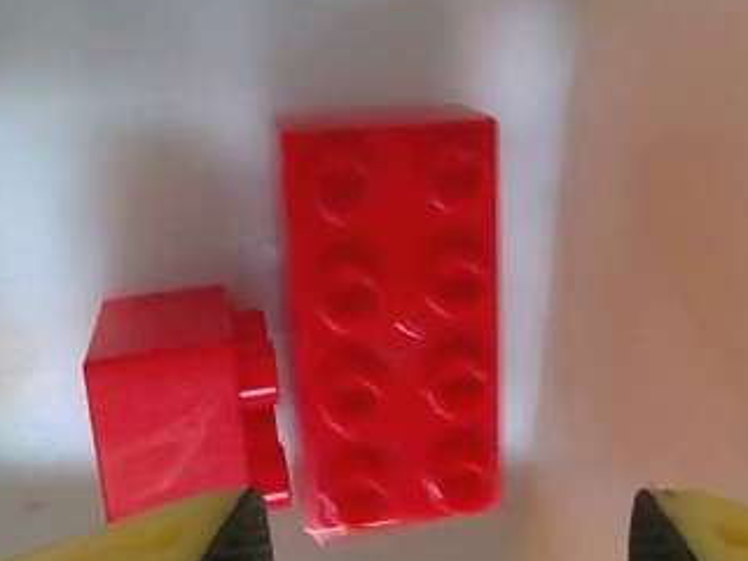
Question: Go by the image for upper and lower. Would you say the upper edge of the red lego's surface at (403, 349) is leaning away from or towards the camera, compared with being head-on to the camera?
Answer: Towards

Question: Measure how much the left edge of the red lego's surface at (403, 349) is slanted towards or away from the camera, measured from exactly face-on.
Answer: 6 degrees towards

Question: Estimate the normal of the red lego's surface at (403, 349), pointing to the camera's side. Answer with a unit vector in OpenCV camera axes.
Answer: x=0.06, y=0.23, z=-0.97

